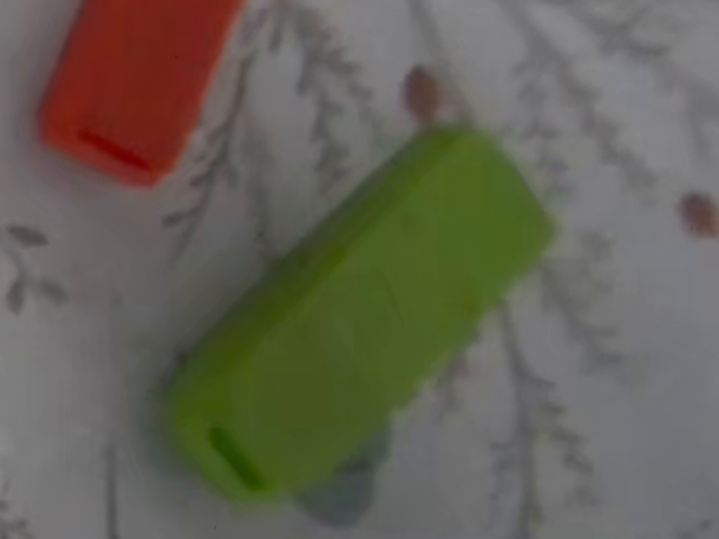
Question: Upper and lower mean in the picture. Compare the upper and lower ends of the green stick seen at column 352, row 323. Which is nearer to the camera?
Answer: Lower.

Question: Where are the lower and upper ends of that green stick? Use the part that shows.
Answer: column 205, row 481 and column 516, row 147

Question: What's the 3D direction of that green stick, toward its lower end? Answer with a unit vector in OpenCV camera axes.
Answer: (-0.53, 0.70, -0.48)

